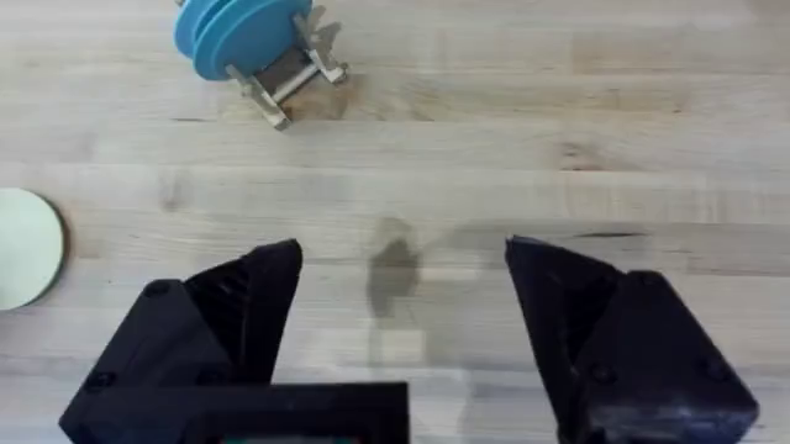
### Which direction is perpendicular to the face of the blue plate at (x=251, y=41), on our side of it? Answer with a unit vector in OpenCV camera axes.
x=0.61, y=0.79, z=0.03

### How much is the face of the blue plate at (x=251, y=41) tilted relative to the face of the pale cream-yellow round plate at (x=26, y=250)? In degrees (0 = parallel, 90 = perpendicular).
82 degrees

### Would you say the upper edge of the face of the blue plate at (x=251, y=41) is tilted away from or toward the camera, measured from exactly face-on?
toward

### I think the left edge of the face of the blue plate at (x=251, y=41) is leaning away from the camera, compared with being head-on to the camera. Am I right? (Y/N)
N

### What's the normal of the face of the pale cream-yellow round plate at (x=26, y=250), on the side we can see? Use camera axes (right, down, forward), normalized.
x=-0.08, y=-0.08, z=-0.99

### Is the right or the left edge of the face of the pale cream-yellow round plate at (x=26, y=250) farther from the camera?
left

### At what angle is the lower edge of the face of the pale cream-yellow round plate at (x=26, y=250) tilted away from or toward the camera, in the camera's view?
3 degrees toward

